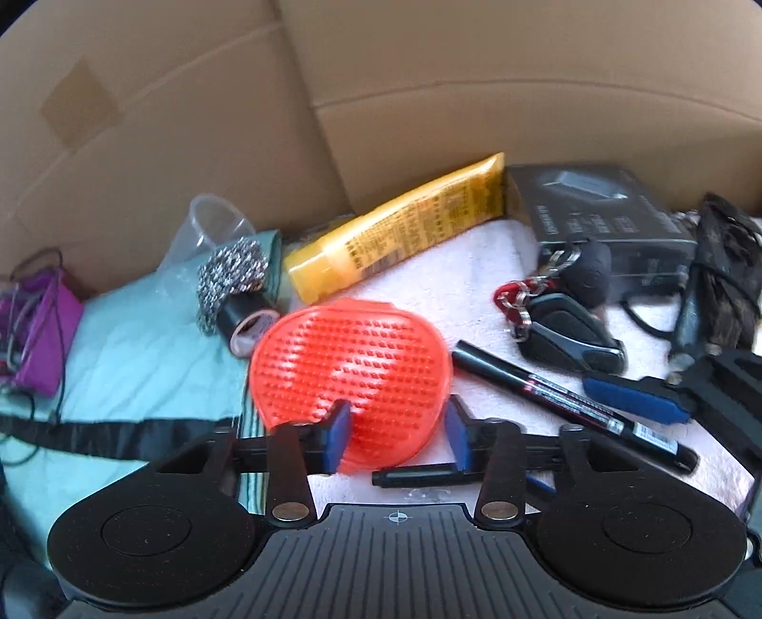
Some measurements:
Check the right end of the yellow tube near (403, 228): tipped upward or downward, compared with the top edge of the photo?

up

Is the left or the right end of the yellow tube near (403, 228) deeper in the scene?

right

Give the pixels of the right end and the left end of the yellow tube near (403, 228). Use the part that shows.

(514, 175) and (294, 287)

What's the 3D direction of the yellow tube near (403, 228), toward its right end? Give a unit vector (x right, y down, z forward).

x=0.85, y=-0.50, z=0.18

